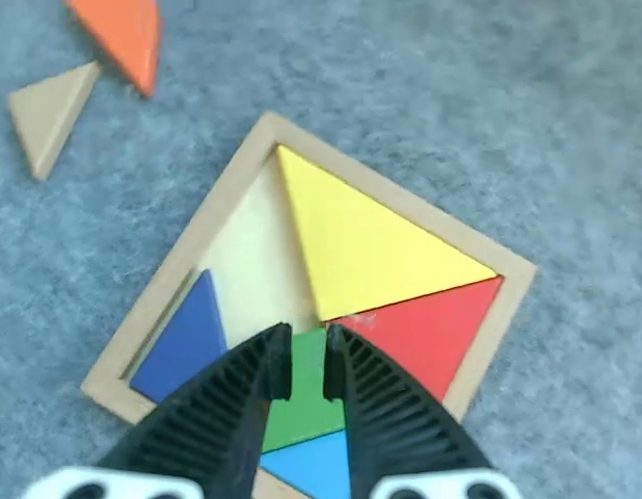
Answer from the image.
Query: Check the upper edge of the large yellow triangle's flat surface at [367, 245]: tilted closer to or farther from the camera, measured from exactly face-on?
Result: farther
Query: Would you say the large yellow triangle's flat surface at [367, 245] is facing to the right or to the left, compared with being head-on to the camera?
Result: right
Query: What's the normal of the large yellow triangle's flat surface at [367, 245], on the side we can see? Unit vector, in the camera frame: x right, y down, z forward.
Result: x=0.07, y=-0.20, z=-0.98
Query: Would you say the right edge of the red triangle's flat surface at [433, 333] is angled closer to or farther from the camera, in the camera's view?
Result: farther
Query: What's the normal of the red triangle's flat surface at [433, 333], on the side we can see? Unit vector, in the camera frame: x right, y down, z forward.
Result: x=0.10, y=-0.15, z=-0.98
